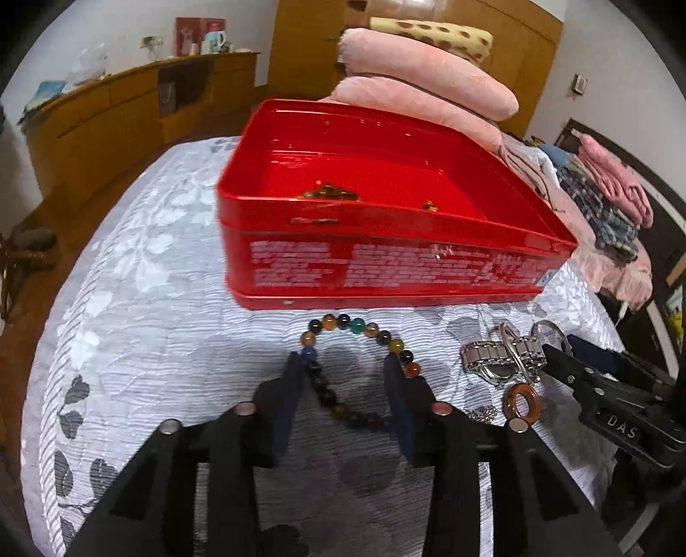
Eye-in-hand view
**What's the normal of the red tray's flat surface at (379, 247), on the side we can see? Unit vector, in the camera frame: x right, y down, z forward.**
(0.15, 0.74, -0.65)

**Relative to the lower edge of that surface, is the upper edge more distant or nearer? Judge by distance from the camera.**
Nearer

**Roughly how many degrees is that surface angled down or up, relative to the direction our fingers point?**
36° down

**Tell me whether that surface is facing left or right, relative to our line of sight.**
Right

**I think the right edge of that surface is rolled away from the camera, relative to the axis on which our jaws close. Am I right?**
Yes

